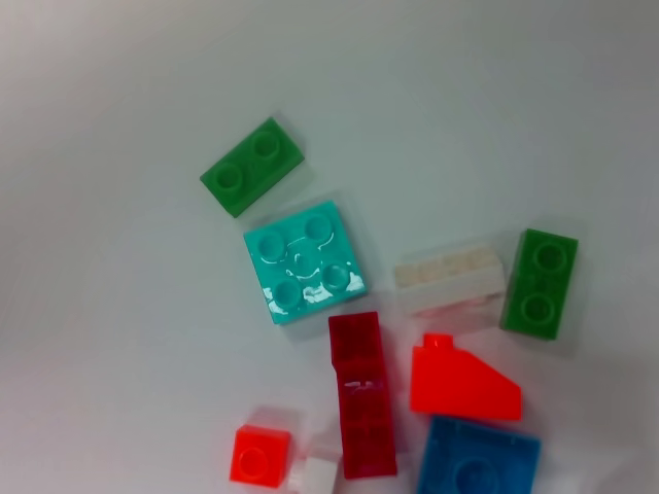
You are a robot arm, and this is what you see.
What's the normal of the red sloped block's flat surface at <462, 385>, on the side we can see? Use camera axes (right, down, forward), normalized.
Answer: [-0.09, -0.09, -0.99]
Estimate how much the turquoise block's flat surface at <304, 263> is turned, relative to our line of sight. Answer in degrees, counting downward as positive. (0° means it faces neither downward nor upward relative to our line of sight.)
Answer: -7
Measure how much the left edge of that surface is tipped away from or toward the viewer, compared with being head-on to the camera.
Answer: away from the viewer by 7 degrees
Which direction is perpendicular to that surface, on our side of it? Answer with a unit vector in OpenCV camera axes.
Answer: [-0.09, -0.15, -0.98]
